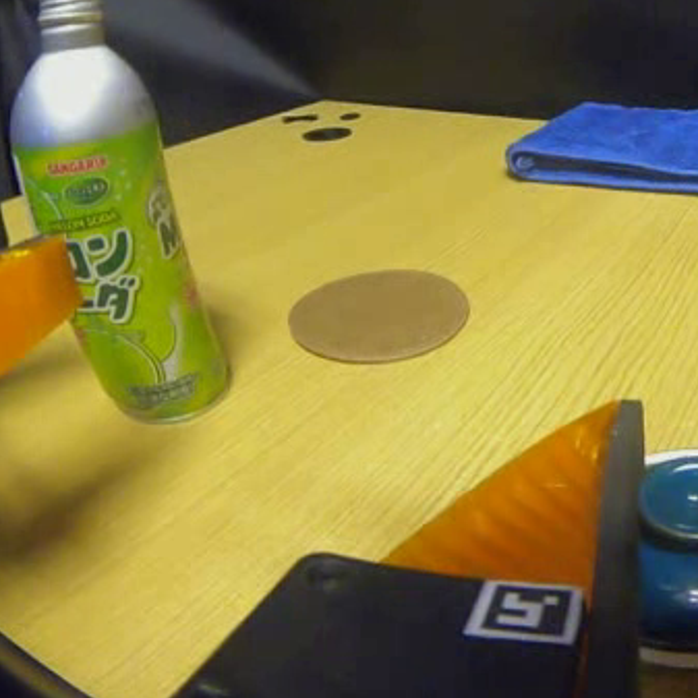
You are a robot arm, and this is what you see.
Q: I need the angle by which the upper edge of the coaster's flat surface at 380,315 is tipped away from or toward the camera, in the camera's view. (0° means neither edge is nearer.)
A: Away by 59°.
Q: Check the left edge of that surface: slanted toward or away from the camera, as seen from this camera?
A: Away.
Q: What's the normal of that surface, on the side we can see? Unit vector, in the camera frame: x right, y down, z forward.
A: [-0.16, -0.82, -0.55]
